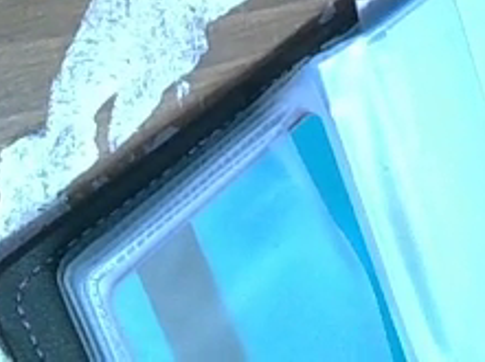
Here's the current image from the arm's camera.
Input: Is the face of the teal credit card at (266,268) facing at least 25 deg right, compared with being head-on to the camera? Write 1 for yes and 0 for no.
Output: 1
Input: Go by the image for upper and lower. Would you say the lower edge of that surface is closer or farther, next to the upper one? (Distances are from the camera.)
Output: Farther.
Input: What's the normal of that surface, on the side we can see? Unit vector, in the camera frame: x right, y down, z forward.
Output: (0.63, 0.23, -0.74)
